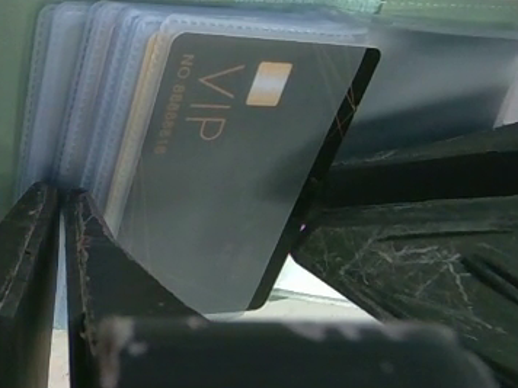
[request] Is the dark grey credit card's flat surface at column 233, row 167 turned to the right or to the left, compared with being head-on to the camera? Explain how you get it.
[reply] Normal (right, down, forward): (0.45, 0.59, -0.66)
Result: Right.
